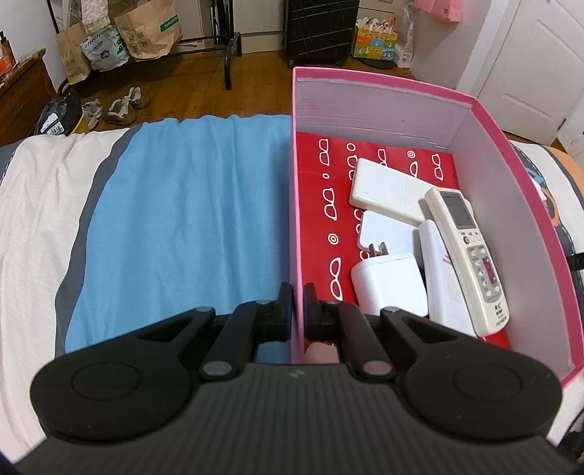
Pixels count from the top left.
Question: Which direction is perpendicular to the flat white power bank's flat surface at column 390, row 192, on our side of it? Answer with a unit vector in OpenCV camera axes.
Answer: x=0.07, y=-0.44, z=-0.90

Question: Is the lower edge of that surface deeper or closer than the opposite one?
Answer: closer

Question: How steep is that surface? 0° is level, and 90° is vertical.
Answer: 4 deg

